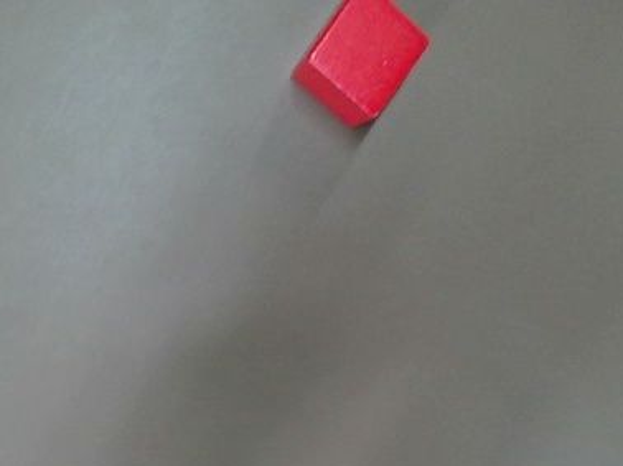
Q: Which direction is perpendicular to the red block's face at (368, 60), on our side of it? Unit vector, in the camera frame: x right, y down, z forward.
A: x=0.20, y=0.09, z=-0.98
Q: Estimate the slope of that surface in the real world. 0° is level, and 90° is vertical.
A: 4 degrees
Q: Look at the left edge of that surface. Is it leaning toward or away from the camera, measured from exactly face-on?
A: Toward
